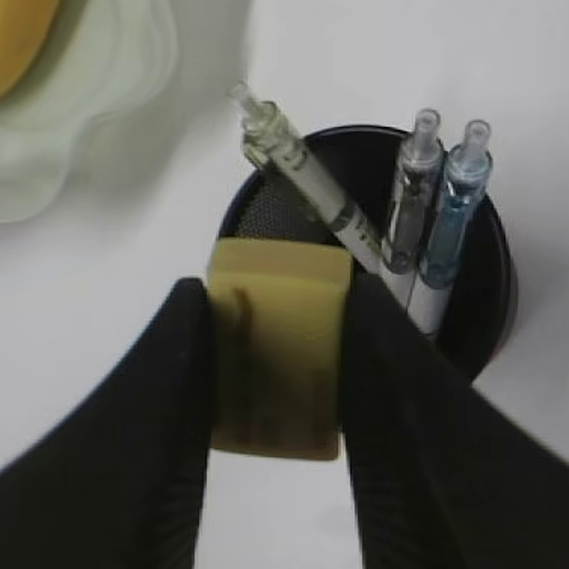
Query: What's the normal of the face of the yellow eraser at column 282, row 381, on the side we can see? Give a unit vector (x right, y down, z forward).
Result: x=-0.07, y=0.48, z=-0.88
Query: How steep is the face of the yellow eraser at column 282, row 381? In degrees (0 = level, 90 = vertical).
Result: 35°
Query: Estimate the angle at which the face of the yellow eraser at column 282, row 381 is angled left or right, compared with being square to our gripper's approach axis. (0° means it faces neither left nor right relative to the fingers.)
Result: 5° left
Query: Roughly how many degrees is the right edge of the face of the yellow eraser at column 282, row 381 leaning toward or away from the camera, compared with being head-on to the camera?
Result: 5° toward
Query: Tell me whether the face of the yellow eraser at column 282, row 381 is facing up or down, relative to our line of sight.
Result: Down
